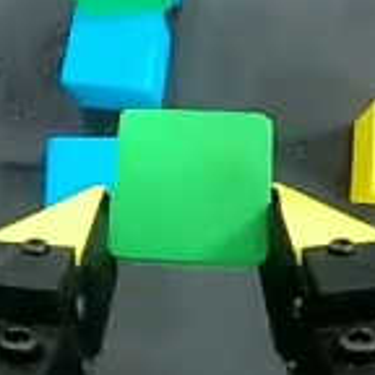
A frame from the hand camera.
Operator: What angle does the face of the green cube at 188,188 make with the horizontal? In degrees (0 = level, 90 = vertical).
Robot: 4 deg
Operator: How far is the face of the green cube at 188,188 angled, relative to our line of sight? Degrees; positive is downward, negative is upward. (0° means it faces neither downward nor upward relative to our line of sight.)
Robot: -7
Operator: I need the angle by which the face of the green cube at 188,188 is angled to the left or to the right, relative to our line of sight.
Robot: 0 deg
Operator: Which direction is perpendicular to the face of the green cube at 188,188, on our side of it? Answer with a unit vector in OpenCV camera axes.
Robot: x=0.00, y=-0.12, z=-0.99
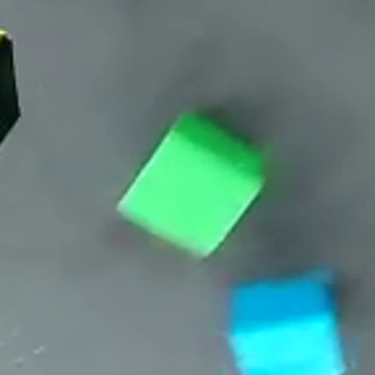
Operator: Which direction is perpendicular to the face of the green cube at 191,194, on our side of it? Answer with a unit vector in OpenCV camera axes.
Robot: x=-0.14, y=0.35, z=-0.93
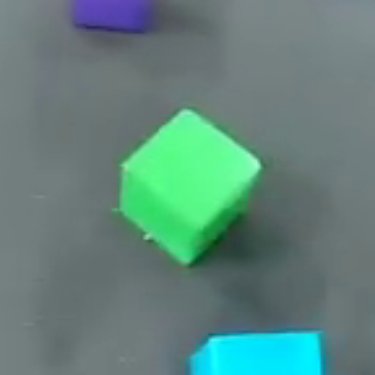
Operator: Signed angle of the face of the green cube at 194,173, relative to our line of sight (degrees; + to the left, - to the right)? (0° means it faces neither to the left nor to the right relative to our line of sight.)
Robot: -10
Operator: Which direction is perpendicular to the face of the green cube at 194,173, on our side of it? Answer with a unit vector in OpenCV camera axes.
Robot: x=0.14, y=-0.48, z=-0.87
